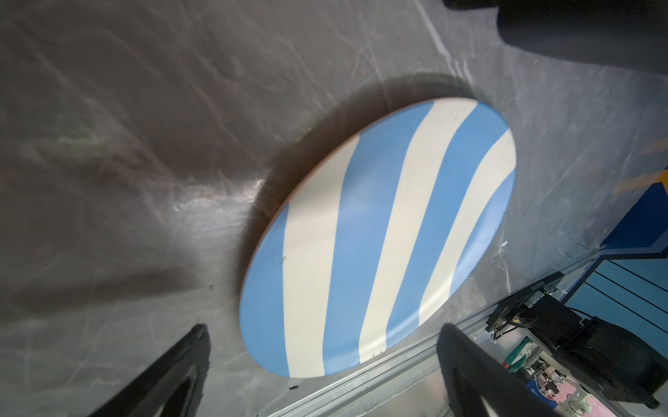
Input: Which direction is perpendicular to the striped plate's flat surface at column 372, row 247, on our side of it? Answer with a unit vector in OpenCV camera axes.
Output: (0.46, 0.52, -0.72)
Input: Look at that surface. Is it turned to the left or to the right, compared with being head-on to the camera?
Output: right
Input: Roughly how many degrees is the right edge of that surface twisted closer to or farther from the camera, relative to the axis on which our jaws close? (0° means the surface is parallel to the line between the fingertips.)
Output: farther by 26°
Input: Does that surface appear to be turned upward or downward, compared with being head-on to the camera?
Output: down
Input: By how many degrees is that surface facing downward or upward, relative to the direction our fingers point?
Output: down by 8°
